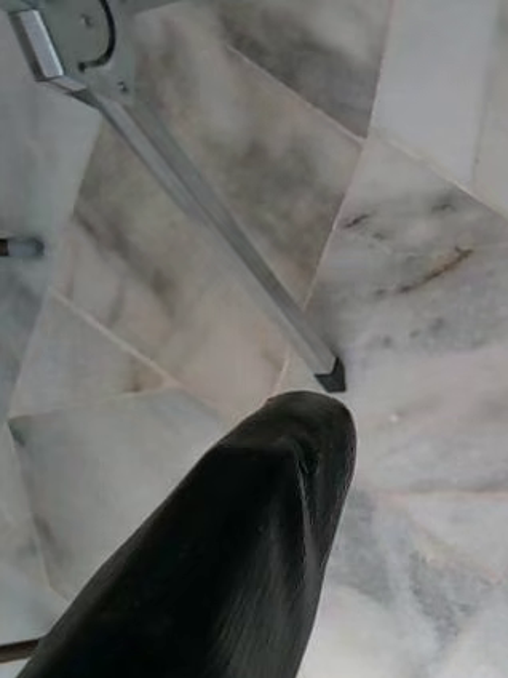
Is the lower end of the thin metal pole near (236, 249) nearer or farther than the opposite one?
Farther.
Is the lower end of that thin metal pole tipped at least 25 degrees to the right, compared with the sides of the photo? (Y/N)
Y
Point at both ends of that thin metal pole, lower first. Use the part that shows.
(345, 388) and (103, 78)
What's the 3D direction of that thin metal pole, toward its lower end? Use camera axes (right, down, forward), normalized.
x=0.46, y=0.54, z=0.71
